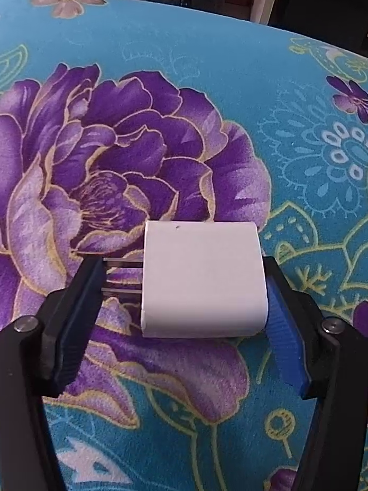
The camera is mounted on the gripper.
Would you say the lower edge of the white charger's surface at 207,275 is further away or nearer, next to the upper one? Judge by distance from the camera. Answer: nearer
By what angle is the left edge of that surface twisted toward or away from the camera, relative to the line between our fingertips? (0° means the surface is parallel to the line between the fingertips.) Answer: toward the camera by 2°
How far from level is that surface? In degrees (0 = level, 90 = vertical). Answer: 4°
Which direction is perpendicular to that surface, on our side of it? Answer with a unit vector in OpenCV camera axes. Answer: (0.07, -0.42, -0.90)
